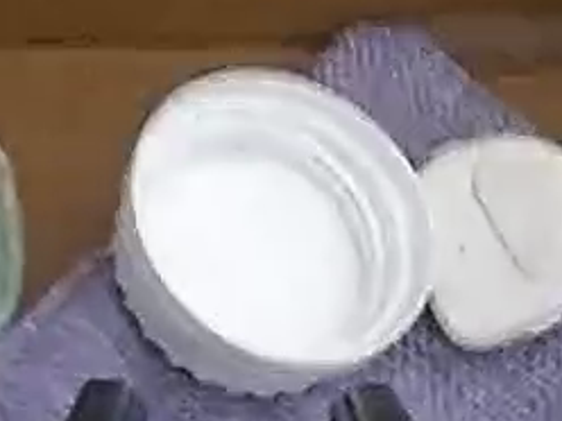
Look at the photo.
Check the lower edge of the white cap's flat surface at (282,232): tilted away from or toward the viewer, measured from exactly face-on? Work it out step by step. Normal (right, down, forward): x=0.40, y=-0.41, z=-0.82
Result: toward the viewer
